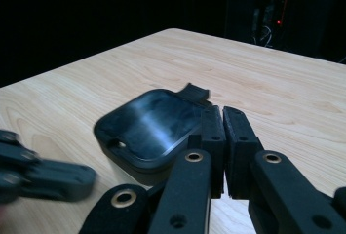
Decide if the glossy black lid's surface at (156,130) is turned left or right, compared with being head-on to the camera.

Left.

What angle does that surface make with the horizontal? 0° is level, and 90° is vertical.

4°.

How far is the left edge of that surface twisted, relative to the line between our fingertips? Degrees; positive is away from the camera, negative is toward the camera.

3

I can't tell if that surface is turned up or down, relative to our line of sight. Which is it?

Up.

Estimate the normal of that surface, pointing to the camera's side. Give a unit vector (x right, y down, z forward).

[-0.14, -0.74, -0.66]

